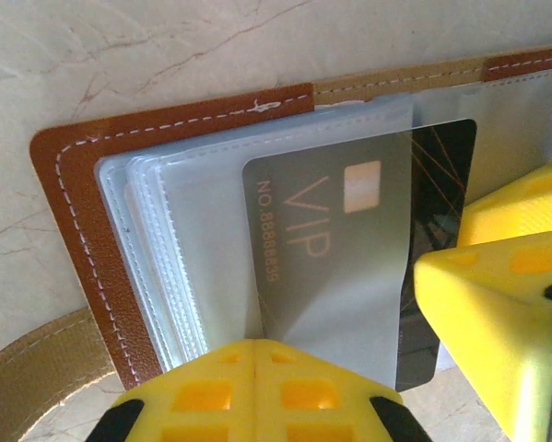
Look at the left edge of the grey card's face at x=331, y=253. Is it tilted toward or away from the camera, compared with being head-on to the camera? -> toward the camera
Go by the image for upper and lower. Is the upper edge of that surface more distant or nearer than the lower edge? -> nearer
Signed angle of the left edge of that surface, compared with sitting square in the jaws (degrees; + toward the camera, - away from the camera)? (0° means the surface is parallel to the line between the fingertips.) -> 17
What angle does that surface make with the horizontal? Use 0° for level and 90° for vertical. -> 2 degrees
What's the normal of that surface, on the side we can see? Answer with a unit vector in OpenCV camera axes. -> x=0.35, y=0.37, z=-0.86
